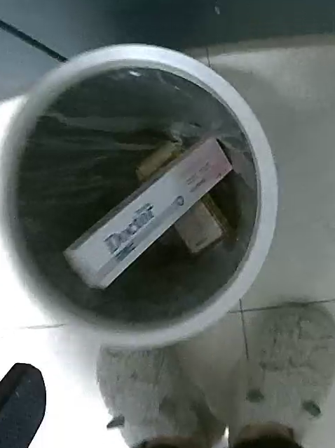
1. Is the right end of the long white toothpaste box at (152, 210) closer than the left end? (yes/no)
no
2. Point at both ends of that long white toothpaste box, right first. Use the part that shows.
(225, 146) and (80, 276)
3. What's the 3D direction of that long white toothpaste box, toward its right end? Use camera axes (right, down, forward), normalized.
x=0.66, y=-0.61, z=0.44
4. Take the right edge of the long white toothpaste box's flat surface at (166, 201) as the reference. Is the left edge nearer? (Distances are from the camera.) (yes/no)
yes
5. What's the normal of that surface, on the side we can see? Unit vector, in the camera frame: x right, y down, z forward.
x=0.49, y=-0.14, z=-0.86
